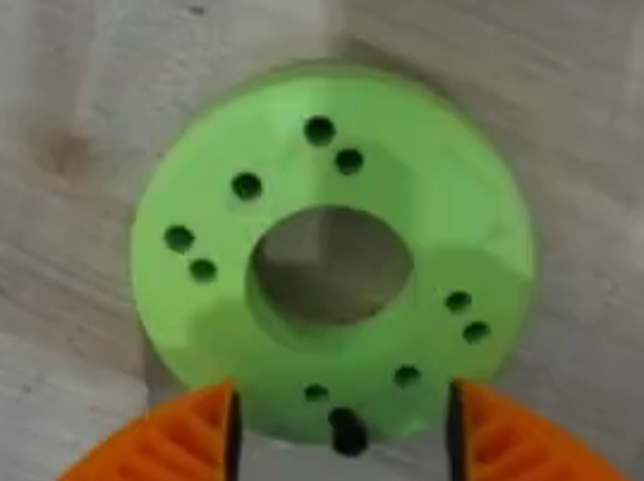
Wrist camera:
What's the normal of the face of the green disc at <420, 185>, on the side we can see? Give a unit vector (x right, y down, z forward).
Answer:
(-0.03, 0.36, -0.93)
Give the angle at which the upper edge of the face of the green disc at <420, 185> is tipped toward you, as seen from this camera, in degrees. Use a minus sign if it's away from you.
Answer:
18
